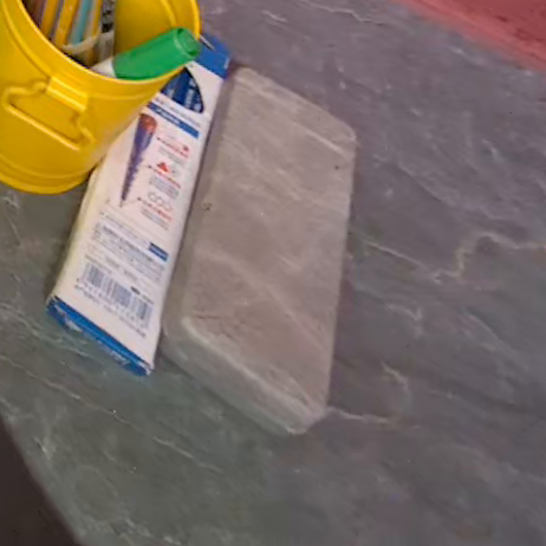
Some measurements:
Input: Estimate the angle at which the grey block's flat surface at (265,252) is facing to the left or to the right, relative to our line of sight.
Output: 34° to the right.
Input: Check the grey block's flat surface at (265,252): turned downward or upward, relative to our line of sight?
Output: Upward.
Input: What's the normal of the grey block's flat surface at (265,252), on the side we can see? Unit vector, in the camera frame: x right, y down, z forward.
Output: x=0.51, y=-0.38, z=-0.77
